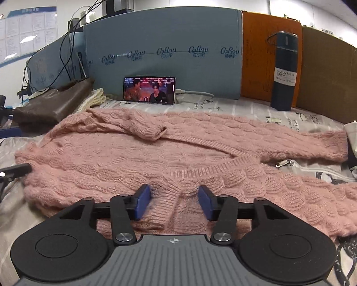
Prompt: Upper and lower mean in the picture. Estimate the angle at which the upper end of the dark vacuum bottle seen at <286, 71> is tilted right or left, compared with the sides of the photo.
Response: right by 7°

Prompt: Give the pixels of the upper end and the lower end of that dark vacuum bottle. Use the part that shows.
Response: <288, 32> and <279, 110>

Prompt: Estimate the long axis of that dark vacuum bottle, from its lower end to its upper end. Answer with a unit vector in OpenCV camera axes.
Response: (-0.01, -0.84, -0.54)

